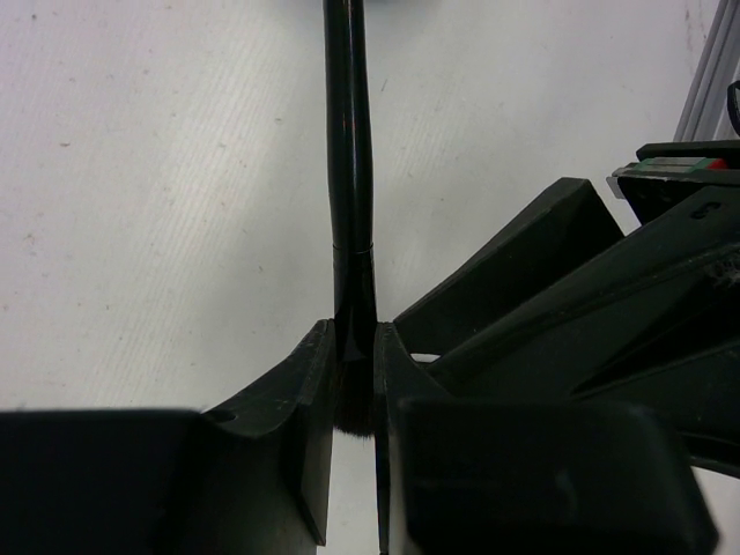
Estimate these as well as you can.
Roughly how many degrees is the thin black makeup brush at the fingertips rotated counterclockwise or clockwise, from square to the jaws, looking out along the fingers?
0 degrees
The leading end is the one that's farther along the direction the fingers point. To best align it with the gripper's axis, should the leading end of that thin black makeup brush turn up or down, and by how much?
Turn it down by 66 degrees
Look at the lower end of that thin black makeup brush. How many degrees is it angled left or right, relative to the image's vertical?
Right by 2 degrees
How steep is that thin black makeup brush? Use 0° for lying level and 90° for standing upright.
21 degrees
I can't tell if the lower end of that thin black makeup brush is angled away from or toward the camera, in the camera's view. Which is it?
Away from the camera
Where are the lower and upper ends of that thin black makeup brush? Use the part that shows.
x=358, y=436 and x=344, y=0
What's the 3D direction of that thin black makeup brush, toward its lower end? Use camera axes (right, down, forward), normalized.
(0.01, 0.90, 0.44)
